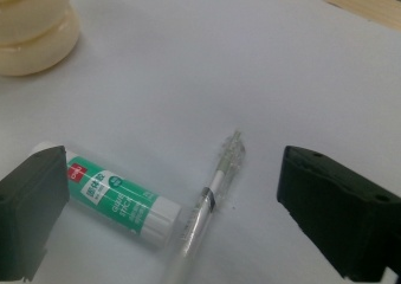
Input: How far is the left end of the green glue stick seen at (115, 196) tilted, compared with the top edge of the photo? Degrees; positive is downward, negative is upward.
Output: -31
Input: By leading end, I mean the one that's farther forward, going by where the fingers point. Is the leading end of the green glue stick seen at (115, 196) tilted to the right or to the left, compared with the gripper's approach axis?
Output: To the left
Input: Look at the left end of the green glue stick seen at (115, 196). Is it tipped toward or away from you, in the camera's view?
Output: Away from me
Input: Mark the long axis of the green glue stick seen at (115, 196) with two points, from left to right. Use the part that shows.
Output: (58, 161) and (172, 231)
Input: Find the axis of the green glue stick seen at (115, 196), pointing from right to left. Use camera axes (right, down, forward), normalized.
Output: [-0.89, -0.45, 0.09]
